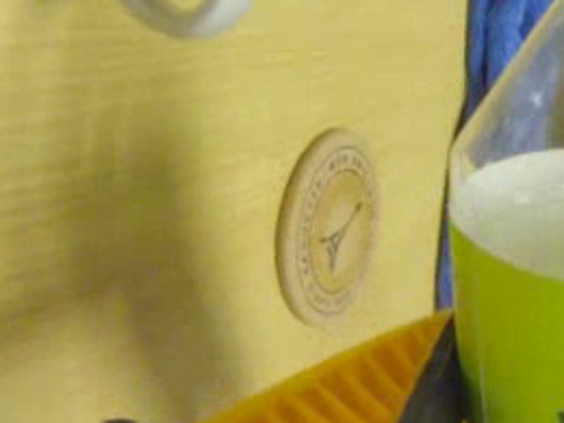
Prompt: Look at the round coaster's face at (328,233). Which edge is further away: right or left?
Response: The right edge.

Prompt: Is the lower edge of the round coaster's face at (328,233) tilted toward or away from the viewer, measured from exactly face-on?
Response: Away from the viewer.

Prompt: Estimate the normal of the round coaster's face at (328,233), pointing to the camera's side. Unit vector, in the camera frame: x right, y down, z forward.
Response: (0.85, 0.14, -0.51)

